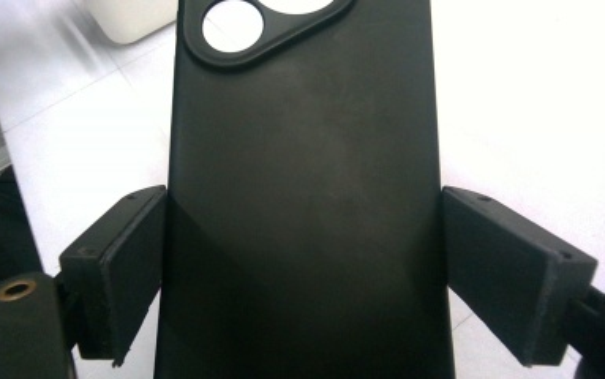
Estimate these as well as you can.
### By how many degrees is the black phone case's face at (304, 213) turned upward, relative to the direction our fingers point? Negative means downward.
22

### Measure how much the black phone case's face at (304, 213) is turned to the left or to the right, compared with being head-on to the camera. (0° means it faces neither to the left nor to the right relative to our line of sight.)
5° right

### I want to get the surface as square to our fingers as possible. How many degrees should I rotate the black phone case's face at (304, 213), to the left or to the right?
turn it 1° right

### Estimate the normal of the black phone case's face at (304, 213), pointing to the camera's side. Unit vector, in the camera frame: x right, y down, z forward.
x=0.08, y=-0.08, z=-0.99

